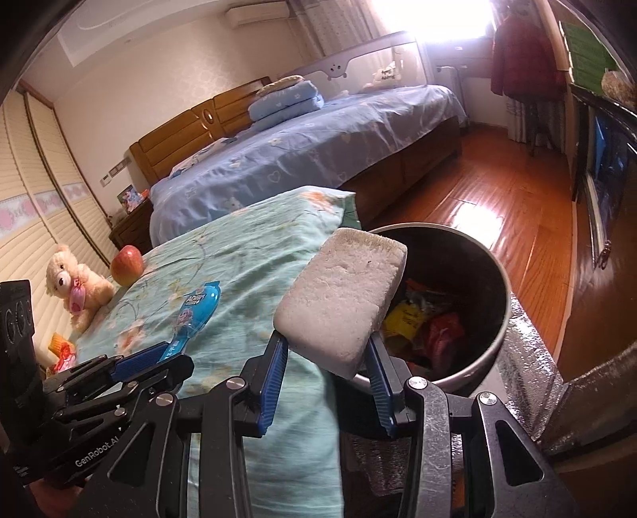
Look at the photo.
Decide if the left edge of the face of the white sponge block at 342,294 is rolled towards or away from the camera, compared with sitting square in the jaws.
away
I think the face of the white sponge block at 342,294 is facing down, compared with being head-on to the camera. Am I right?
nope
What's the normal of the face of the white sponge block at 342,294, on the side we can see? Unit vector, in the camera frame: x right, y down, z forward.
x=-0.16, y=-0.69, z=-0.70
